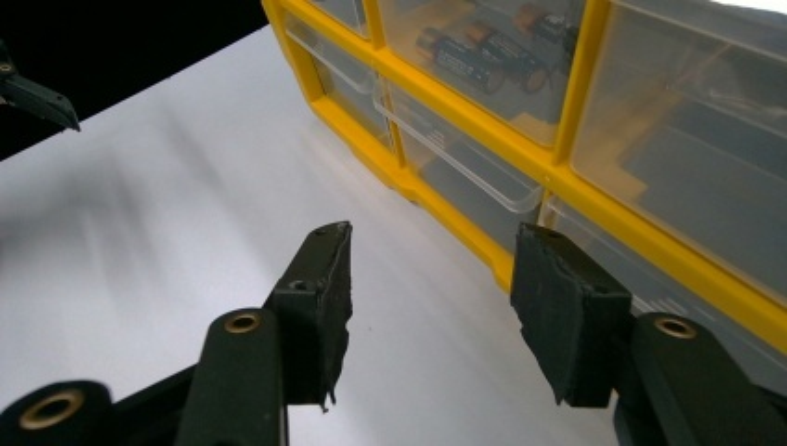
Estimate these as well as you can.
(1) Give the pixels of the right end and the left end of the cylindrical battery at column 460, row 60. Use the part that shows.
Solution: column 502, row 84 and column 419, row 37
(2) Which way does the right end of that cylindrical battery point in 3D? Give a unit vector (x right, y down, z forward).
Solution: x=0.60, y=0.60, z=-0.53
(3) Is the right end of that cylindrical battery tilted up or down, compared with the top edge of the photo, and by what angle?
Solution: 29° down
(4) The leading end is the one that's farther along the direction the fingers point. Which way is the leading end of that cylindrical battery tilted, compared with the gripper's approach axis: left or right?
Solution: left
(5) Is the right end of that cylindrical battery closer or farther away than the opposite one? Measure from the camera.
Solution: closer
